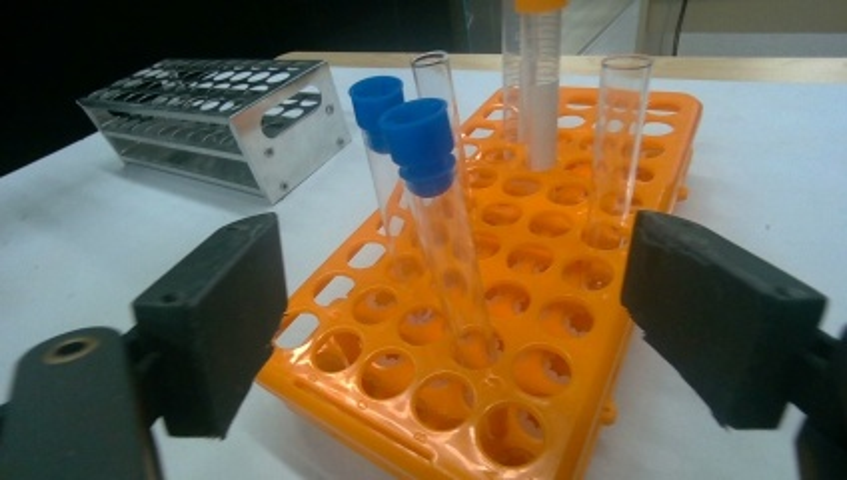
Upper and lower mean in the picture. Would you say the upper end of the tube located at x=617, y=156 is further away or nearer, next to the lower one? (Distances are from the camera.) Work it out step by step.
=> Ends: upper x=628, y=56; lower x=607, y=249
Axis, lower to upper (right, down, forward): x=-0.20, y=-0.71, z=-0.67
Result: Nearer
